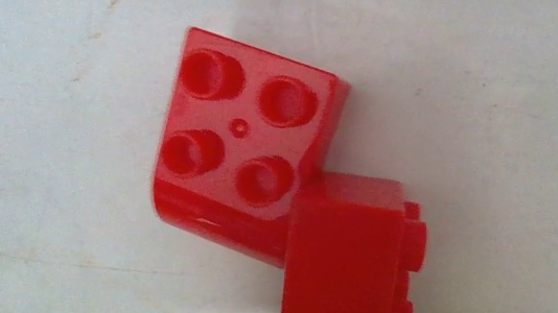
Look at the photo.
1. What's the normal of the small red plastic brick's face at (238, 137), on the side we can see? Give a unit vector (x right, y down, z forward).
[-0.30, 0.07, -0.95]
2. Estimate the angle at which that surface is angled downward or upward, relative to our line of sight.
2° down
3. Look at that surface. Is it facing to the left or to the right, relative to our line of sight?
left
